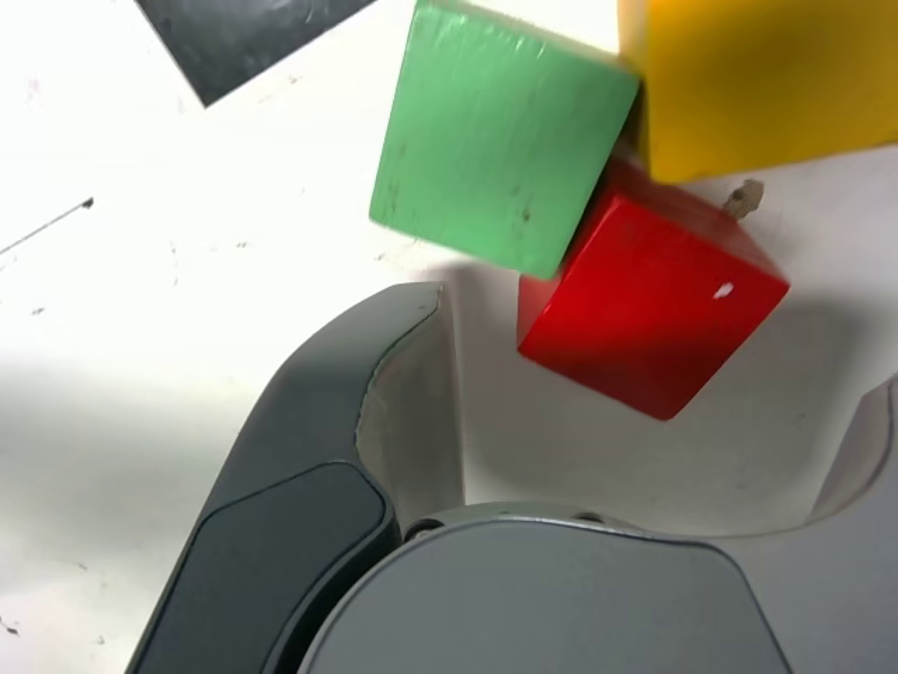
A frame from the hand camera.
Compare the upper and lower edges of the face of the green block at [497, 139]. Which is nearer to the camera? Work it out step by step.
Normal (right, down, forward): [-0.14, 0.50, -0.85]
Result: the upper edge
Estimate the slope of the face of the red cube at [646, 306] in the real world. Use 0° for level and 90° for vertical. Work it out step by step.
Normal (right, down, forward): [-0.14, 0.52, -0.84]
Up: [-0.14, 0.54, -0.83]
Result: 1°
